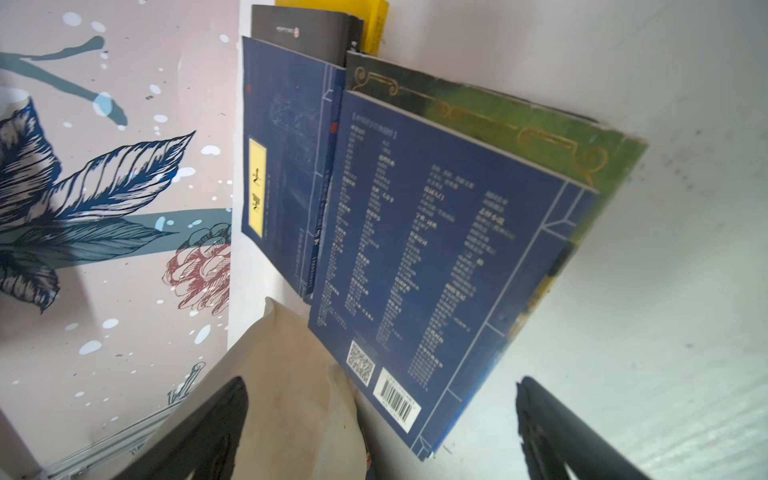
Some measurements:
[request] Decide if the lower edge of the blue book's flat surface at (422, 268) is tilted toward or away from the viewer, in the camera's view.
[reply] away
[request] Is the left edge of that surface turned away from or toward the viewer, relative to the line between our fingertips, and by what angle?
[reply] 40 deg away
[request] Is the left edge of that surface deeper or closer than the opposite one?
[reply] deeper
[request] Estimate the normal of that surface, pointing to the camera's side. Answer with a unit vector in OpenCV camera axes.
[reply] x=-0.65, y=0.22, z=-0.73
